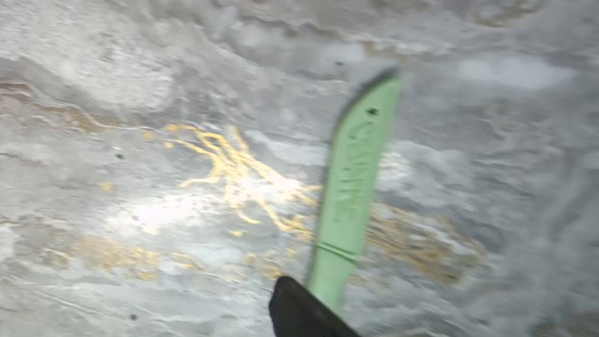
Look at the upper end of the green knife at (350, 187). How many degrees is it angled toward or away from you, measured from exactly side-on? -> Toward by 23°.
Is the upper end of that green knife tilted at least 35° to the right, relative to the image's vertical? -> No.
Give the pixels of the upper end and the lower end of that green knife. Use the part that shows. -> (378, 70) and (322, 307)
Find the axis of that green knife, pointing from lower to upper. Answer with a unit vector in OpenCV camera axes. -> [0.20, -0.92, -0.35]
